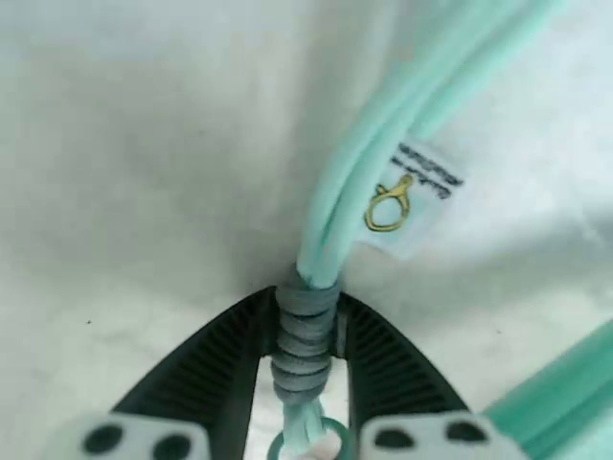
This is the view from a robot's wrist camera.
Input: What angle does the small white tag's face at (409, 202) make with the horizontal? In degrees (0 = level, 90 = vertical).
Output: 1°
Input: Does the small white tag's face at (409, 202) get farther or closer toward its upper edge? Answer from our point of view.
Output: closer
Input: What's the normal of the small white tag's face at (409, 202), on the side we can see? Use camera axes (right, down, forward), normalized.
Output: (-0.02, 0.40, -0.92)
